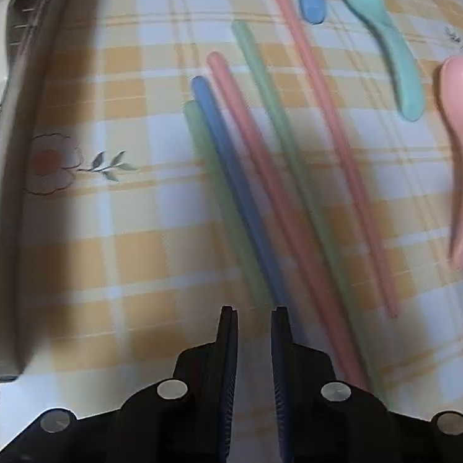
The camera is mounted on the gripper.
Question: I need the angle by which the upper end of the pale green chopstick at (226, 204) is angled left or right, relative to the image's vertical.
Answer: 21 degrees left

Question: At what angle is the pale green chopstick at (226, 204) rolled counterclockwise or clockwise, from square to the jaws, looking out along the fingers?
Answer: 25 degrees counterclockwise

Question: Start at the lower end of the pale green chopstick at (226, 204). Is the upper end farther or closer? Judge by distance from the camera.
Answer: farther

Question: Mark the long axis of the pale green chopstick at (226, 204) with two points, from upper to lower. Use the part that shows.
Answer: (188, 101) and (266, 307)

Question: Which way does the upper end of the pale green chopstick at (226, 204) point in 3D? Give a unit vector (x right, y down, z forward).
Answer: [-0.34, -0.90, 0.28]

